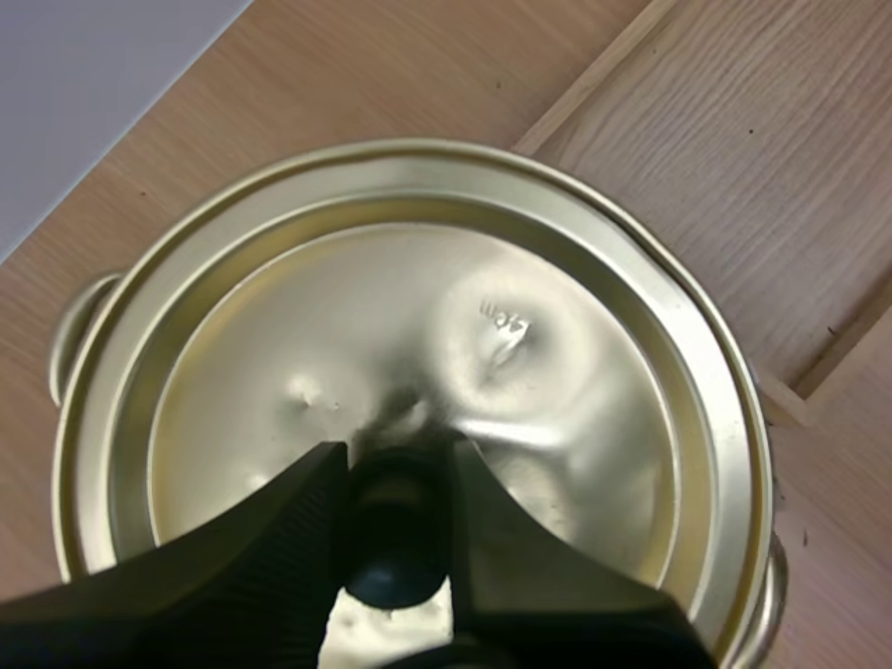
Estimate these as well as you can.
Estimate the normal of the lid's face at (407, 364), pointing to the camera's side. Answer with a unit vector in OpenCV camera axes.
x=-0.07, y=0.04, z=-1.00
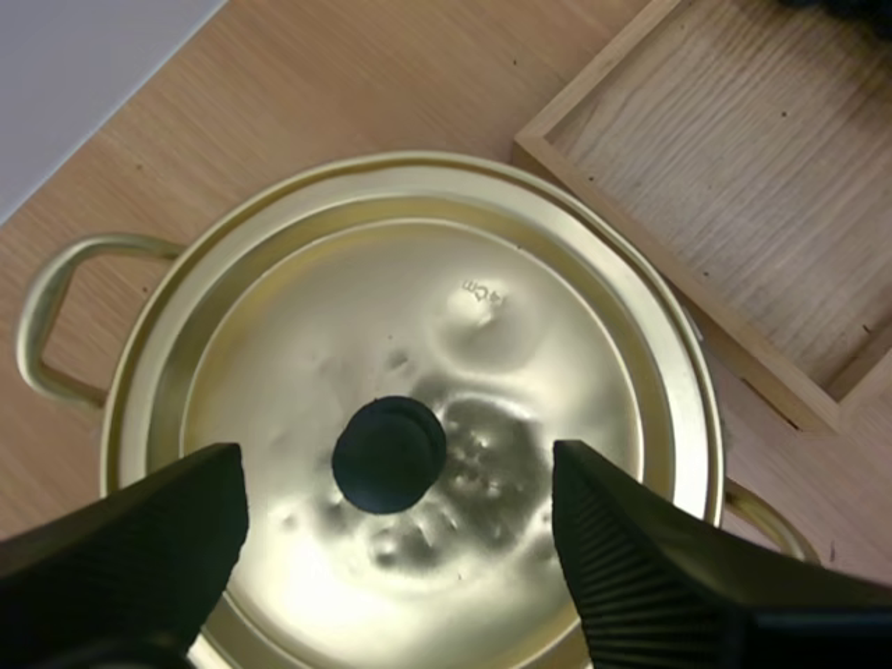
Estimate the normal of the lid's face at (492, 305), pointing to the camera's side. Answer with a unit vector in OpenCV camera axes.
x=-0.07, y=-0.12, z=-0.99
